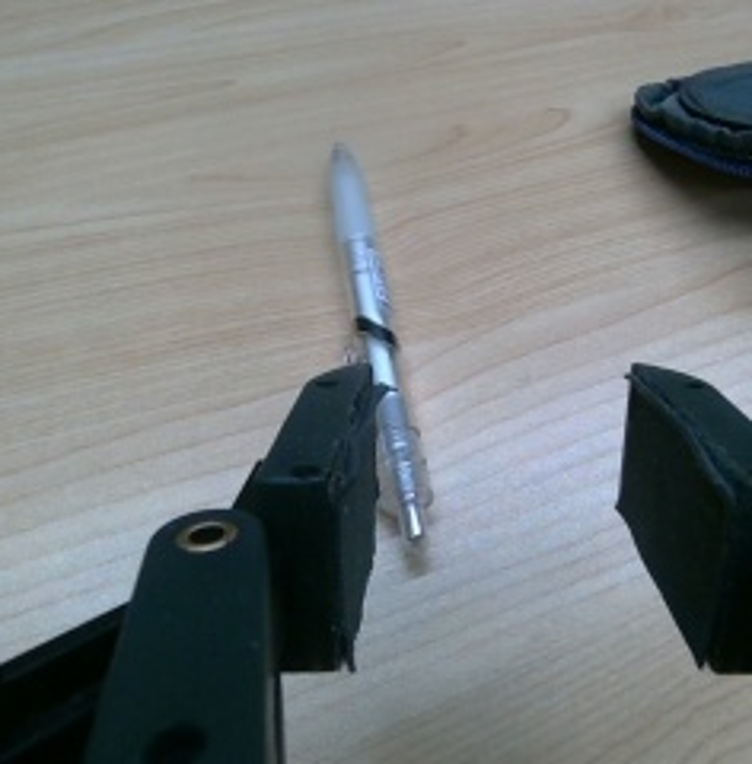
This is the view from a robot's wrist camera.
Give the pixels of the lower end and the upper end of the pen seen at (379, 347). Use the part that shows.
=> (416, 542) and (340, 144)
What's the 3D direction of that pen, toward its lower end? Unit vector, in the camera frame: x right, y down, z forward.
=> [0.14, 0.79, -0.60]
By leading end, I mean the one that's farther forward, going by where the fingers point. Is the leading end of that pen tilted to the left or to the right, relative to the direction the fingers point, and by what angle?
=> 13° left
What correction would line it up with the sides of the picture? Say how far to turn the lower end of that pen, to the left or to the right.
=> turn it 11° left
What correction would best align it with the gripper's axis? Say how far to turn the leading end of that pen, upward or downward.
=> turn it 36° down
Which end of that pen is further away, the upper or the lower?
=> upper
